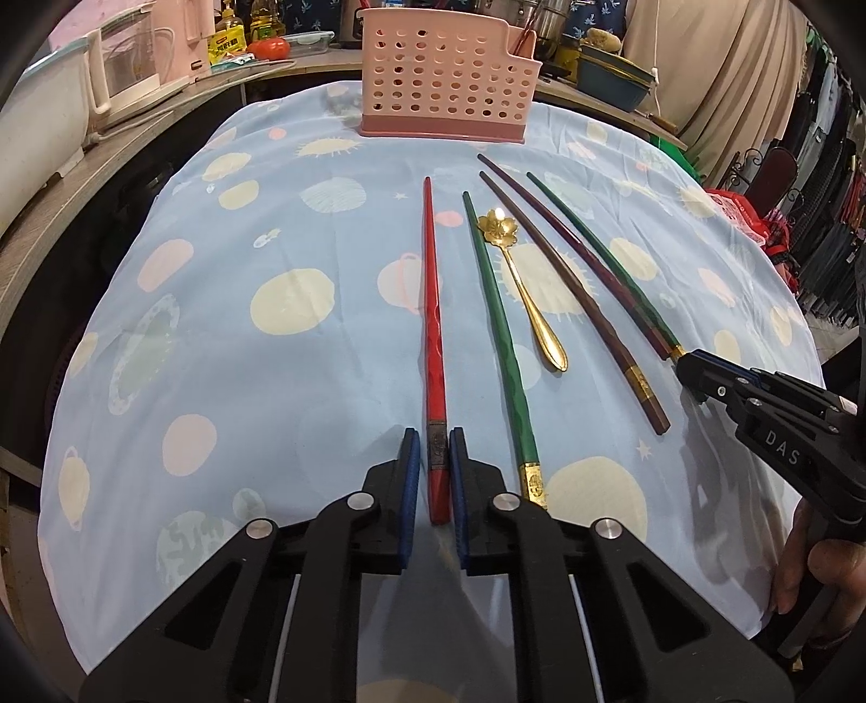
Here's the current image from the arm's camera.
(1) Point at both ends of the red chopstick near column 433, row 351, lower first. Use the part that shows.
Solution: column 440, row 524 and column 427, row 177
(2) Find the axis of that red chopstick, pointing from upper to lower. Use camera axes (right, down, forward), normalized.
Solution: [0.03, 0.82, -0.57]
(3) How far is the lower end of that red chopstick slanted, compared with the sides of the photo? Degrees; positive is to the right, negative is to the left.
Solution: 2
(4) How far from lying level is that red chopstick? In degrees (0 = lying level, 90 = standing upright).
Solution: 2 degrees.
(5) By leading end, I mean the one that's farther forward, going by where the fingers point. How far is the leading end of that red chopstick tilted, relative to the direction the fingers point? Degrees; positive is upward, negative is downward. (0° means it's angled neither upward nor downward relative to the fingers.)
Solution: 39
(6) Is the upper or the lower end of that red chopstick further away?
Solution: The upper end.
